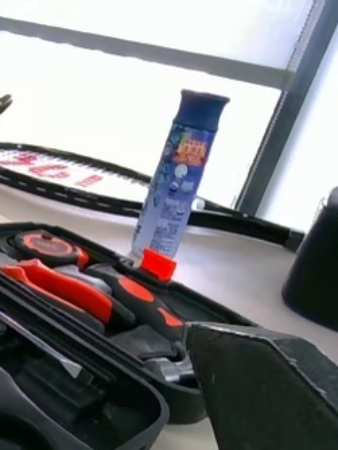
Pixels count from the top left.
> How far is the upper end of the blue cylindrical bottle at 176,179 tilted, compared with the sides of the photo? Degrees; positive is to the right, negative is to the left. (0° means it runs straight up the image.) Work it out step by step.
Ends: upper 204,92; lower 150,258
Result: 18
